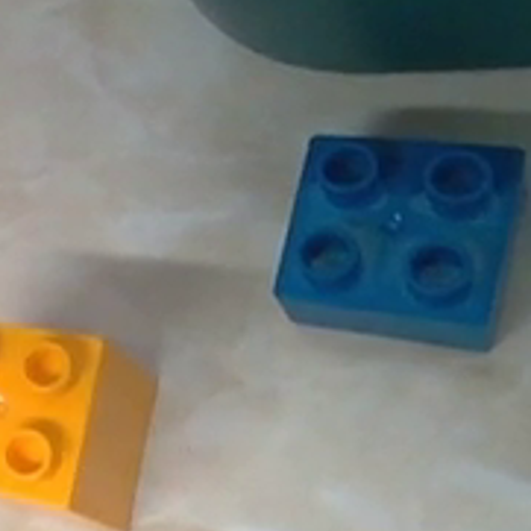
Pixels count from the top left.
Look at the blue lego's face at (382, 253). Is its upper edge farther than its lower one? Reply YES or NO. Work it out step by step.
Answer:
Normal (right, down, forward): x=-0.12, y=-0.27, z=-0.95
Result: YES
